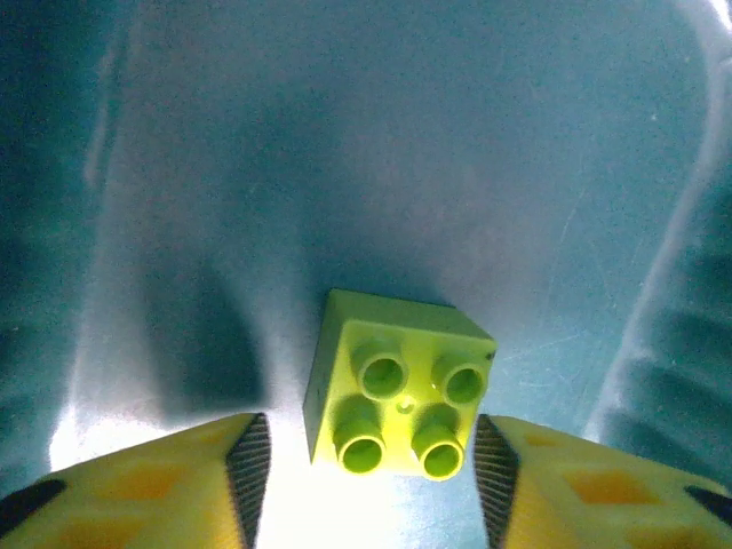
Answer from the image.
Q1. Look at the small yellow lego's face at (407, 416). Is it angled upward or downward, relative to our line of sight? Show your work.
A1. Normal (right, down, forward): (0.19, 0.24, -0.95)
Result: Down

